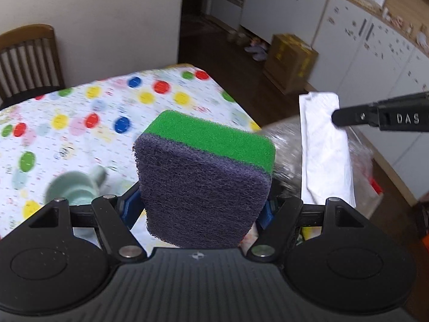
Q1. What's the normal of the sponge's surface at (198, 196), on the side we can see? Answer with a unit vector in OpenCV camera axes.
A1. (-0.25, 0.58, -0.77)

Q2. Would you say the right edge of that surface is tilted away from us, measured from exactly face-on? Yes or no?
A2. no

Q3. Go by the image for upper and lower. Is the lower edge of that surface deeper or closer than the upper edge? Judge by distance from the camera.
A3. deeper

